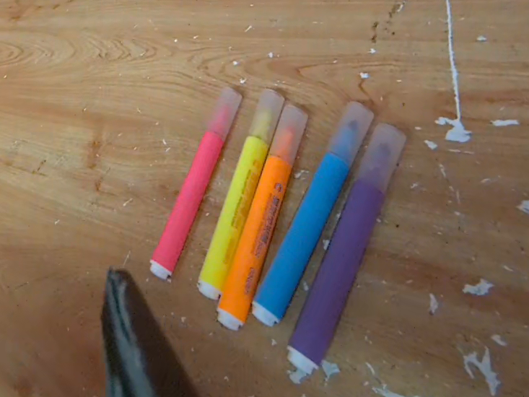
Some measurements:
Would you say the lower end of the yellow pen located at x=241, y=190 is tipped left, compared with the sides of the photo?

yes

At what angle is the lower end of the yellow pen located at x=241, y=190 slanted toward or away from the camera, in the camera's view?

toward the camera by 17 deg

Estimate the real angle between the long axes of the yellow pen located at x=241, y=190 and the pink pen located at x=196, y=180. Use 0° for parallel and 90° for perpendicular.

3 deg

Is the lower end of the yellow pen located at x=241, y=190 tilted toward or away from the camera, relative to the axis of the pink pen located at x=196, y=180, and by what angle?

toward the camera by 2 deg

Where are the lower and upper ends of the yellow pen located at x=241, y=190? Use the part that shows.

x=207, y=296 and x=274, y=91

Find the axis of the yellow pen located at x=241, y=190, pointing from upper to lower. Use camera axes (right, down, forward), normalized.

x=-0.33, y=0.90, z=-0.29

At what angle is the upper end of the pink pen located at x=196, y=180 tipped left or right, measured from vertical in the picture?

right by 22 deg

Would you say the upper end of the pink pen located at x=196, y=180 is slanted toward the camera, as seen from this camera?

no

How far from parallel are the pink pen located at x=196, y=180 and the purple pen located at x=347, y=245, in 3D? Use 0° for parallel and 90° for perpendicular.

4 deg

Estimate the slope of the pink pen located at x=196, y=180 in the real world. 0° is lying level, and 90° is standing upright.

0 deg

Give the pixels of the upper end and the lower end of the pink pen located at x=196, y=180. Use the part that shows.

x=233, y=89 and x=158, y=277

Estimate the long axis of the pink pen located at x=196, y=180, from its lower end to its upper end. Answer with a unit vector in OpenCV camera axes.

x=0.37, y=-0.89, z=0.25

